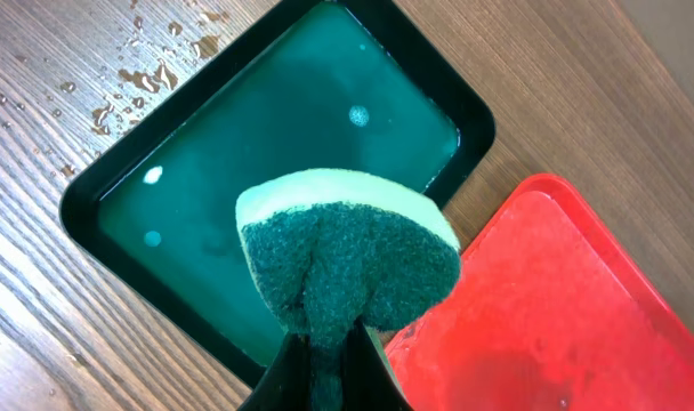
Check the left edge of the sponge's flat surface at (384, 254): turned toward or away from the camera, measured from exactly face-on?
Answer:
toward
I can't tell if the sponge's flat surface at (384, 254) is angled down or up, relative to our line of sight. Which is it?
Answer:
down
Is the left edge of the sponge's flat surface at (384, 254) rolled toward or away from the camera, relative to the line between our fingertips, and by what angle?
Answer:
6° toward
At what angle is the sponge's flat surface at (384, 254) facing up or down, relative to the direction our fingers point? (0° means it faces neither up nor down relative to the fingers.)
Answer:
2° down
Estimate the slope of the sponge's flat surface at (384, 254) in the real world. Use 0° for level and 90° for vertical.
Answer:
35°
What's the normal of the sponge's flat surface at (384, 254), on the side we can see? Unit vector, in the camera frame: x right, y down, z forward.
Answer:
[0.15, 0.47, -0.87]
